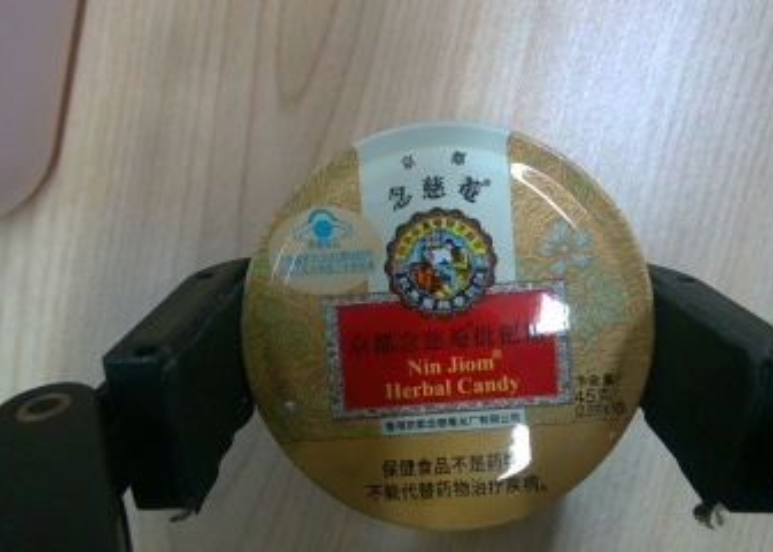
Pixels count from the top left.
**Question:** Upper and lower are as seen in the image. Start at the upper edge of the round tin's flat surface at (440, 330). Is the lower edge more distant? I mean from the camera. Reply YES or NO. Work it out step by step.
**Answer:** Normal (right, down, forward): (-0.06, 0.10, -0.99)
Result: YES

